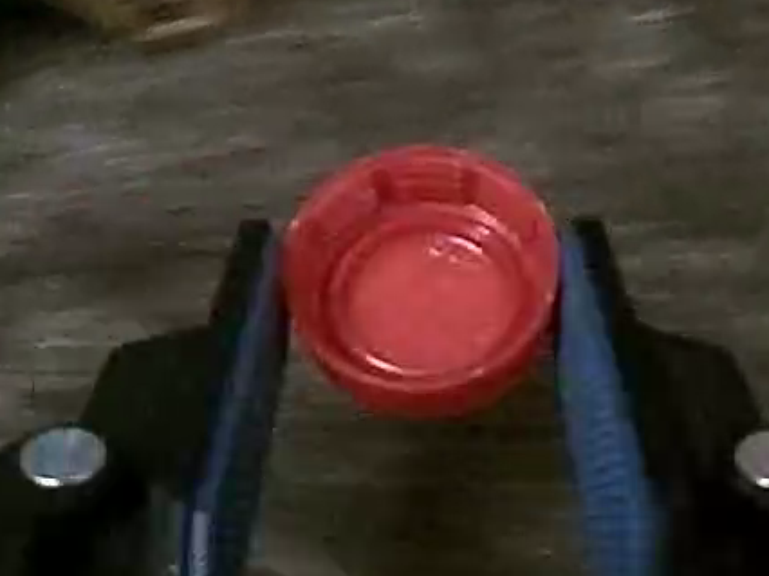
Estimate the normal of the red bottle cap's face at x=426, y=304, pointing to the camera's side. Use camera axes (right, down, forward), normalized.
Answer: (-0.12, -0.33, -0.94)
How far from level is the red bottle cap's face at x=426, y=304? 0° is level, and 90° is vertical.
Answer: 13°
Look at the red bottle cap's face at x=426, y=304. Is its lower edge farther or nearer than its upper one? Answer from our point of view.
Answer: nearer
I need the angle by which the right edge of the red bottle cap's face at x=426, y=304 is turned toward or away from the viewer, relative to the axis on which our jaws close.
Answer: 5° toward
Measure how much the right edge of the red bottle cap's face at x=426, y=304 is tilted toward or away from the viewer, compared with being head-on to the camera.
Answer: 5° toward
